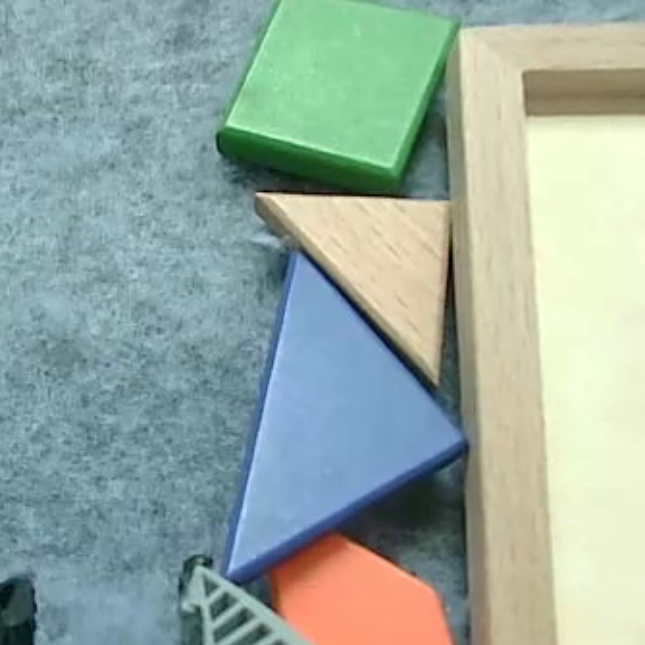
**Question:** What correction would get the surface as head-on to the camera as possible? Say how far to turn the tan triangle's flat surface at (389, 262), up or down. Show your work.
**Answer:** Normal (right, down, forward): x=0.07, y=-0.38, z=-0.92
Result: Turn it down by 26°

